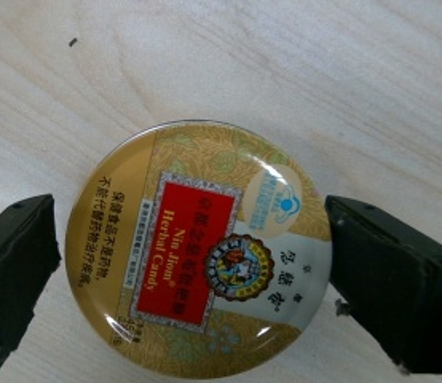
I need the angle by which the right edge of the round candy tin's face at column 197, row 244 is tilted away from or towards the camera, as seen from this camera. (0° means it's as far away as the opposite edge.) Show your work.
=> Normal (right, down, forward): [0.15, 0.13, -0.98]
Result: Away by 5 deg.
